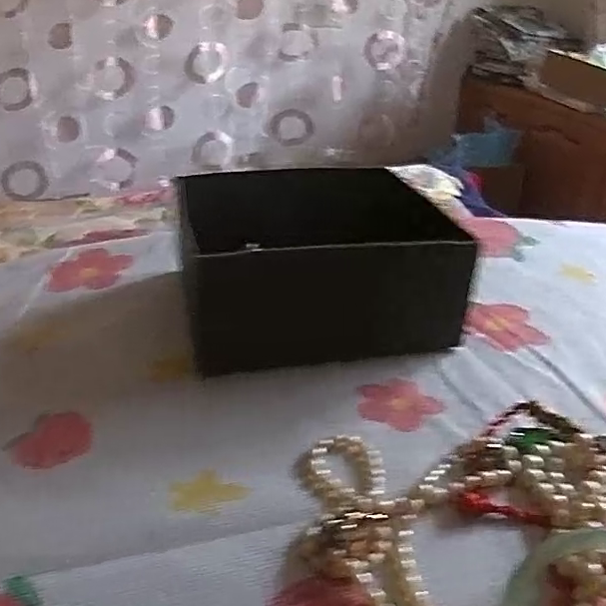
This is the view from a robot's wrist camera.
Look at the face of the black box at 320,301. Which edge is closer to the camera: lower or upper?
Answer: upper
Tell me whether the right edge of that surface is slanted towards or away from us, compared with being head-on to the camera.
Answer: away
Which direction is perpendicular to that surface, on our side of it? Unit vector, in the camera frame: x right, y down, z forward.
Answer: (0.24, 0.46, -0.86)
